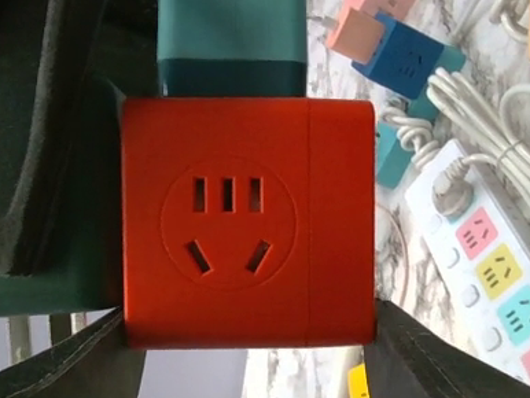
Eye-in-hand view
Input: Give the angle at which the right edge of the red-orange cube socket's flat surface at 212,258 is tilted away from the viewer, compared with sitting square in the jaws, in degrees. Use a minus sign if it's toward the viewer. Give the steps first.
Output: Normal (right, down, forward): x=0.04, y=-0.07, z=-1.00
Line between the fingertips: x=1.00, y=-0.01, z=-0.04
Result: 4
